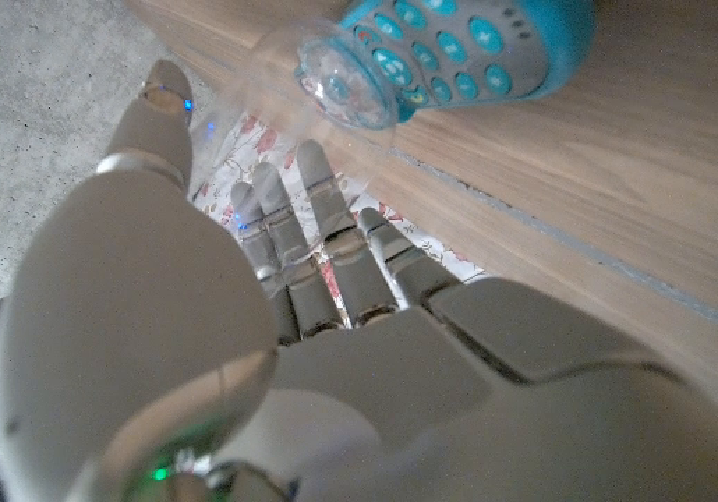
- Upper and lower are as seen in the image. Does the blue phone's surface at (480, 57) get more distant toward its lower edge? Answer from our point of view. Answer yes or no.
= Yes.
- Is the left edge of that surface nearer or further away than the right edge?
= Further away.
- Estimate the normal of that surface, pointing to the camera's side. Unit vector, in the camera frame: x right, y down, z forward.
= x=-0.62, y=0.79, z=0.00
